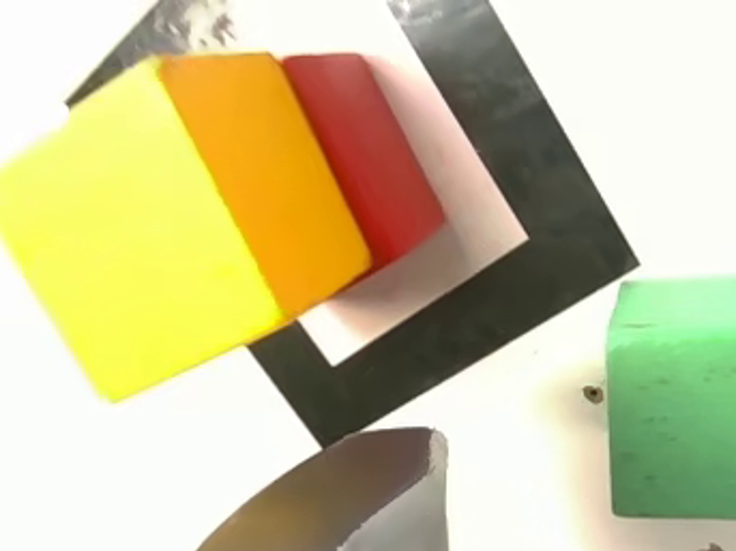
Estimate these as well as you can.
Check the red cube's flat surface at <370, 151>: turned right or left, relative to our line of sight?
Right
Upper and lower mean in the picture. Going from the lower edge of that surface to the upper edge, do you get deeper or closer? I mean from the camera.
Deeper
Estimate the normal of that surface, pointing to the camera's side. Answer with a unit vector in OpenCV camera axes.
x=0.80, y=-0.44, z=-0.40
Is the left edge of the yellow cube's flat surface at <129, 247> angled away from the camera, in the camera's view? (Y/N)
Y
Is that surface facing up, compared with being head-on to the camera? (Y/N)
N
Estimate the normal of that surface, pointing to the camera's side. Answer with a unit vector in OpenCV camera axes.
x=-0.34, y=0.24, z=-0.91
